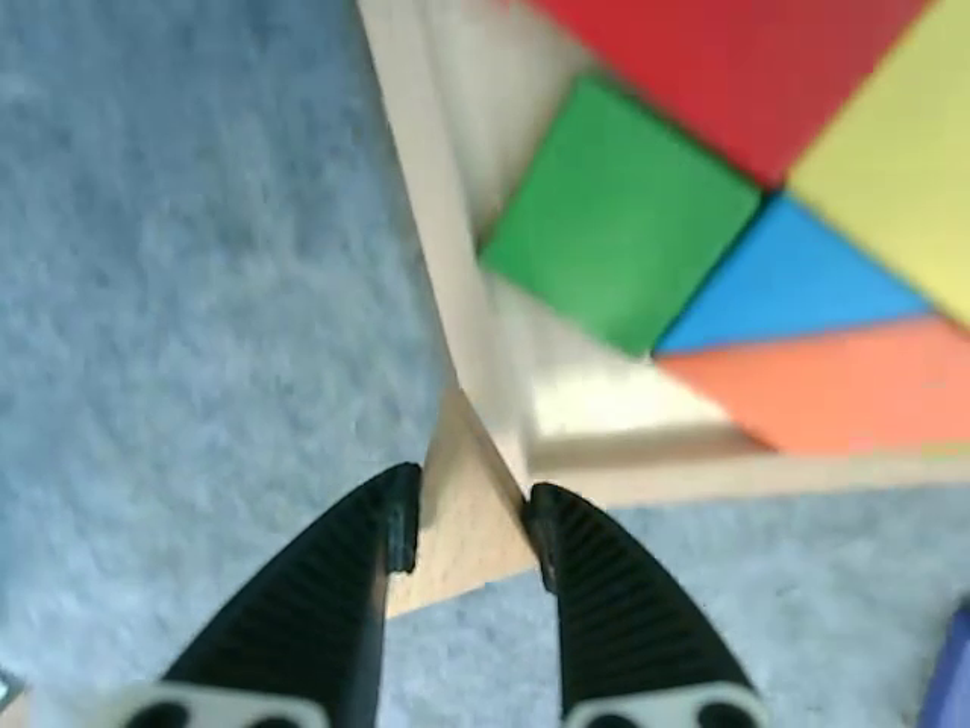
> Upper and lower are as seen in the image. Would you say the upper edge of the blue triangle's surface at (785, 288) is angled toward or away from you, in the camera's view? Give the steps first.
Normal (right, down, forward): (-0.14, 0.47, -0.87)
Result: Toward.
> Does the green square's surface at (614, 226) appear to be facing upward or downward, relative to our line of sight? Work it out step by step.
Normal (right, down, forward): (-0.17, 0.46, -0.87)
Result: Down.
